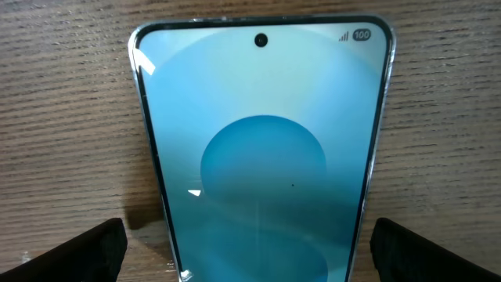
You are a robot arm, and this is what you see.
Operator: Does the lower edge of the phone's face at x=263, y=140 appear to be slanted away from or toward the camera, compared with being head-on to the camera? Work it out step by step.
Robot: Normal (right, down, forward): [0.01, 0.38, -0.92]
Result: away from the camera
